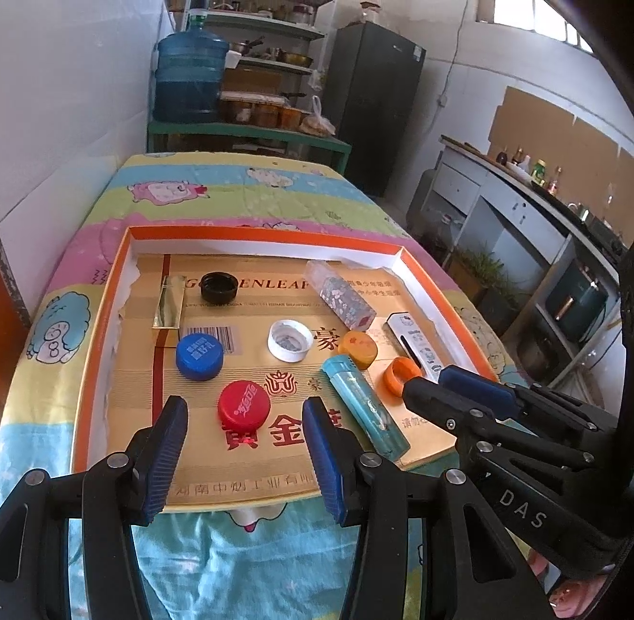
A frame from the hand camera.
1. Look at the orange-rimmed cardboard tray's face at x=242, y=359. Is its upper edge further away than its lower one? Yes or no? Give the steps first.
Normal (right, down, forward): [0.32, -0.71, -0.63]
Result: Yes
